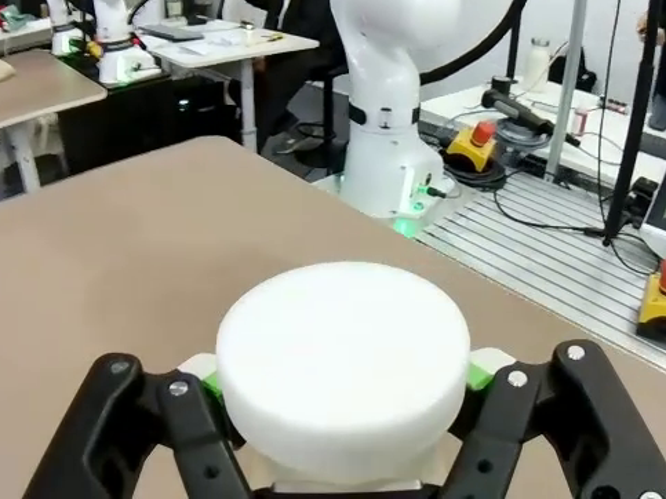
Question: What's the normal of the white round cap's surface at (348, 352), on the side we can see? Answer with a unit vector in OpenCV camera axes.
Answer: (-0.06, -0.80, -0.59)

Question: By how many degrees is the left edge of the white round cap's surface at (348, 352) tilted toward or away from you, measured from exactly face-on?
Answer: 3° away from me

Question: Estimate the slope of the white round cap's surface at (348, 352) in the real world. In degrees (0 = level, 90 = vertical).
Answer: 4°

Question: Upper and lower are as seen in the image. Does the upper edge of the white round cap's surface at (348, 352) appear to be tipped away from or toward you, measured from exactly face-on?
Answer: Away from me

